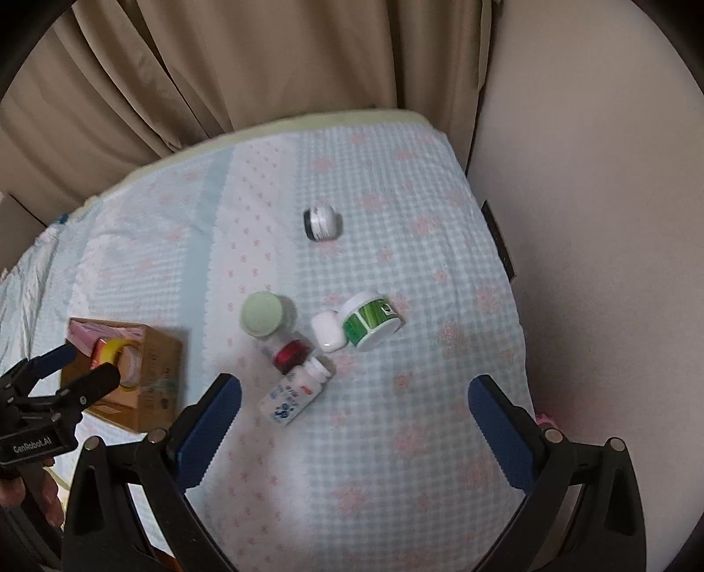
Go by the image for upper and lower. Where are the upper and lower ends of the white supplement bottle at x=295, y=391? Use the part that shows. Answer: x=321, y=363 and x=268, y=419
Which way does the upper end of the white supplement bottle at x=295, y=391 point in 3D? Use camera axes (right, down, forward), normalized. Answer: (0.67, -0.68, 0.31)
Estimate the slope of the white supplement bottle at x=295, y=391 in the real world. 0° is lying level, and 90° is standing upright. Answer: 3 degrees
